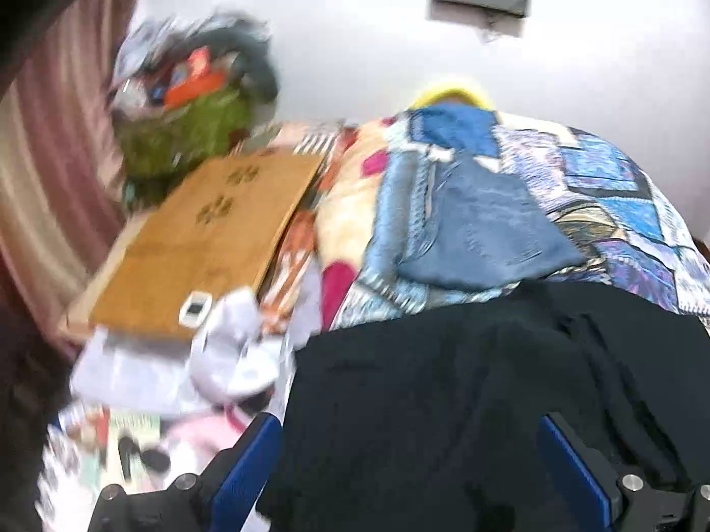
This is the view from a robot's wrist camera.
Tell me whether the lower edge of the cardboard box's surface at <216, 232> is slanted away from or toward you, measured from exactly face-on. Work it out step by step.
Normal (right, down, forward): (-0.02, -0.72, -0.69)
Result: Toward

